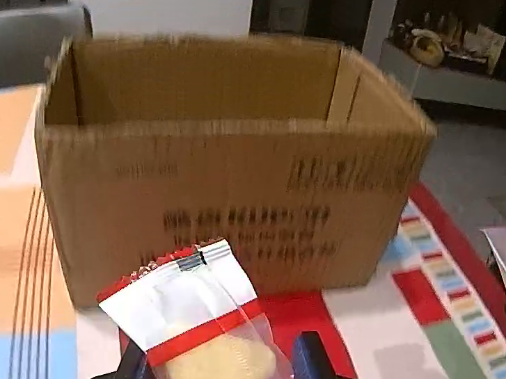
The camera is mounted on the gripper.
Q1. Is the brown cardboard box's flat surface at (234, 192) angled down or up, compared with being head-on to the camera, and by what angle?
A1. 40° down

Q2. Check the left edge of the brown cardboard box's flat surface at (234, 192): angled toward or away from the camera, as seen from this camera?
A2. toward

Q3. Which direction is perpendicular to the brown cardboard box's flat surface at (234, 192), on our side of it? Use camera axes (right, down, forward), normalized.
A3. x=0.21, y=0.63, z=-0.74

